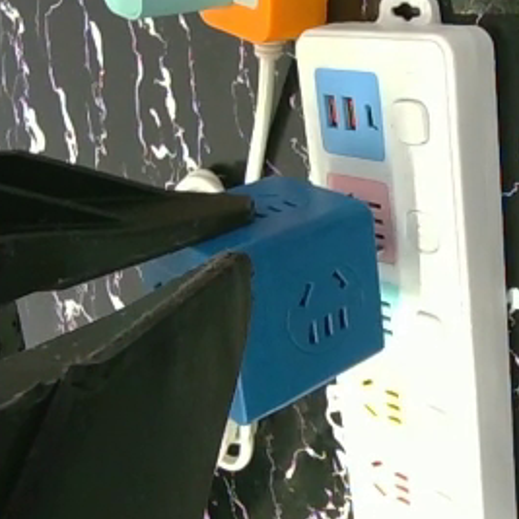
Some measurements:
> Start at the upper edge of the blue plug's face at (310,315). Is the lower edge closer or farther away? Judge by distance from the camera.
farther away
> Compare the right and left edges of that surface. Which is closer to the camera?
the left edge
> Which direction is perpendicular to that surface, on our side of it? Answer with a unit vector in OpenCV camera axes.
x=0.53, y=0.25, z=-0.81
